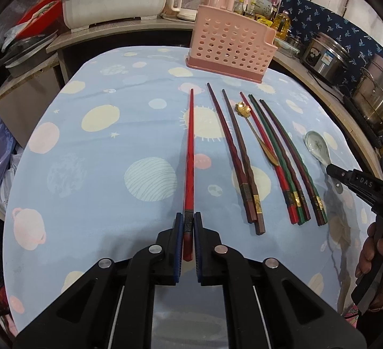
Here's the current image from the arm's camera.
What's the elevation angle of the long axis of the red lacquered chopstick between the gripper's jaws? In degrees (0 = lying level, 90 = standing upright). 4°.
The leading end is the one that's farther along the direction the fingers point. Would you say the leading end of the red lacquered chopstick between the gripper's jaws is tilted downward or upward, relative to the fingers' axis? Up.
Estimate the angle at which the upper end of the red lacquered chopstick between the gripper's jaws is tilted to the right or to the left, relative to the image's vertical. Right by 1°.
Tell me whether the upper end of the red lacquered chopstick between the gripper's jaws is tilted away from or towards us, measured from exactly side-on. Away.
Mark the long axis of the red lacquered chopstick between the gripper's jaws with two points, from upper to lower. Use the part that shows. (191, 89) and (187, 261)
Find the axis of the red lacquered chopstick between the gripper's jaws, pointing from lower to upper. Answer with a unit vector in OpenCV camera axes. (0.01, -0.82, 0.57)
